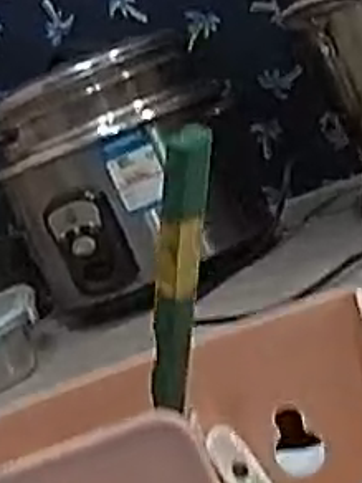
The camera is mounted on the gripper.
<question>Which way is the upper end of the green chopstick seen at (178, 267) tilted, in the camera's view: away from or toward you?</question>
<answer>toward</answer>
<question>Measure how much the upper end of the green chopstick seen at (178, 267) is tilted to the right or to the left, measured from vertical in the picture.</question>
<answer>4 degrees right</answer>
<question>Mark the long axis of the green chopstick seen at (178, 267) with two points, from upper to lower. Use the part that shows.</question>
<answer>(190, 123) and (168, 412)</answer>
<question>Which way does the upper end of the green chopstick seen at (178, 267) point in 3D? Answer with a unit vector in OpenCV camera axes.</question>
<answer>(0.06, -0.91, -0.42)</answer>
